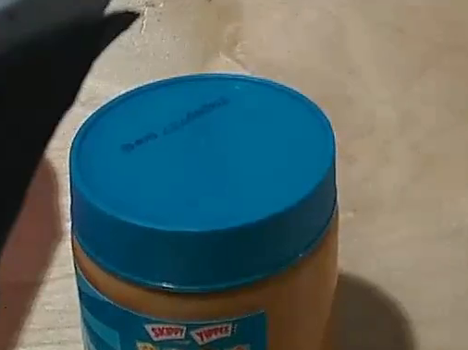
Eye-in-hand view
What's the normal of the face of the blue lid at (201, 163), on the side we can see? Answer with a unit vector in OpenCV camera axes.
[-0.03, -0.78, -0.63]
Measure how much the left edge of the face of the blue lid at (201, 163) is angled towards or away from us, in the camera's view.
away by 4 degrees
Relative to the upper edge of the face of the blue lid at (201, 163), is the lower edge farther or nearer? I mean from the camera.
nearer
